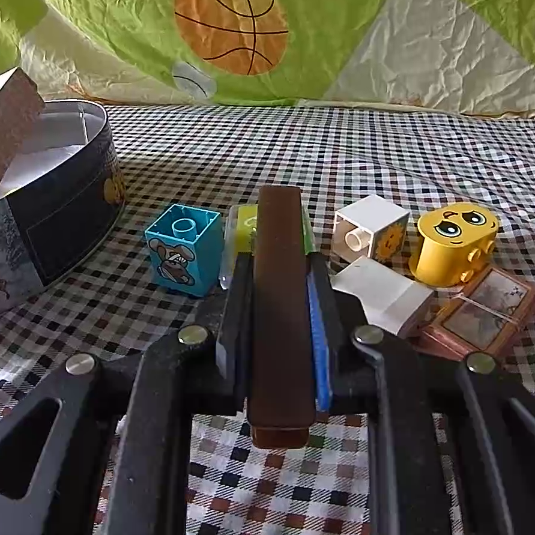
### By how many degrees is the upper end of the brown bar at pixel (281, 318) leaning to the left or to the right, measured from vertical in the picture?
1 degree to the left

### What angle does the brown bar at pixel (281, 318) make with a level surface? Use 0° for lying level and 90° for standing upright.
9 degrees

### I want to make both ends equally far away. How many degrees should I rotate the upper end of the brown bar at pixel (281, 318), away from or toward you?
turn it 38 degrees toward me

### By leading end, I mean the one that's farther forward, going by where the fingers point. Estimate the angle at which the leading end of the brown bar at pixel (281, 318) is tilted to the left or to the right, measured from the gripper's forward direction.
0 degrees

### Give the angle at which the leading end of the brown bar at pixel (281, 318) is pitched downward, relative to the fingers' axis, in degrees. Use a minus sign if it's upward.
-19

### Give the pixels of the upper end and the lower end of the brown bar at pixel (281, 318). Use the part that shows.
(279, 185) and (282, 448)

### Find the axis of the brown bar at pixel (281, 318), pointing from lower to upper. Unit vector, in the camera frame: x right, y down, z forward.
[0.02, -0.76, 0.65]

